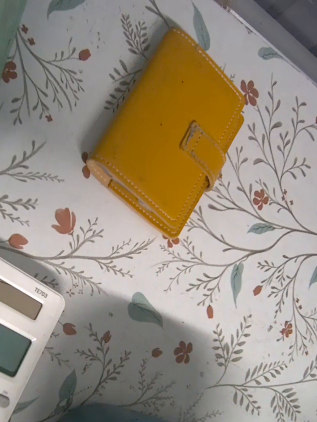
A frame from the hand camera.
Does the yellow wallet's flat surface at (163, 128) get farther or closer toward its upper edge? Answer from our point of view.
farther
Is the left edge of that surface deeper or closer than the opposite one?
closer
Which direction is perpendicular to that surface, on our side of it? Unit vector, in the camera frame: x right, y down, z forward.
[0.49, -0.18, -0.85]
